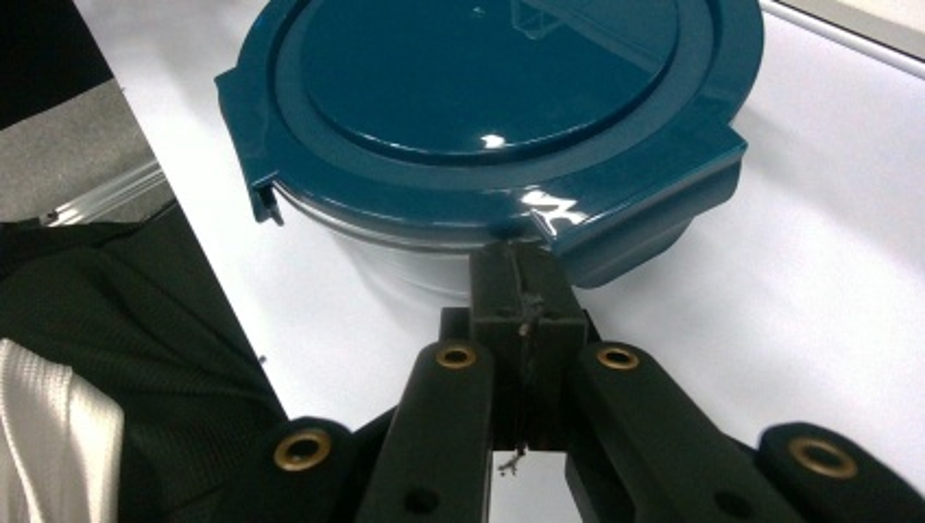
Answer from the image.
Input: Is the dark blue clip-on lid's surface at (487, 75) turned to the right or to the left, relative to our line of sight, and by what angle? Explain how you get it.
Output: Normal (right, down, forward): [-0.12, -0.42, -0.90]
Result: 7 deg to the left.
